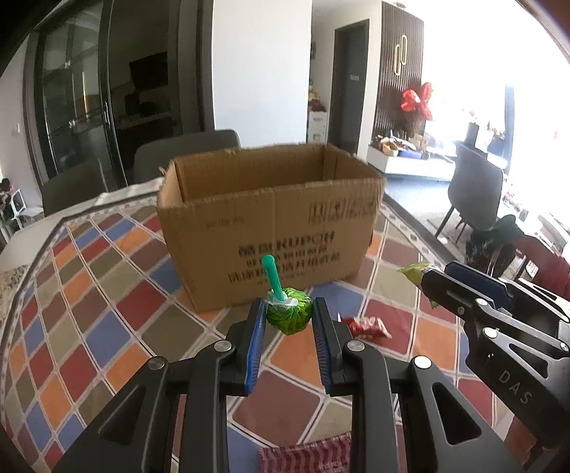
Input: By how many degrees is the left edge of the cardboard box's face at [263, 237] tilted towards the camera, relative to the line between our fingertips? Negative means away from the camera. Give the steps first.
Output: Normal (right, down, forward): [0.30, 0.59, -0.75]
Line between the fingertips: [1.00, 0.01, 0.00]
Result: 18
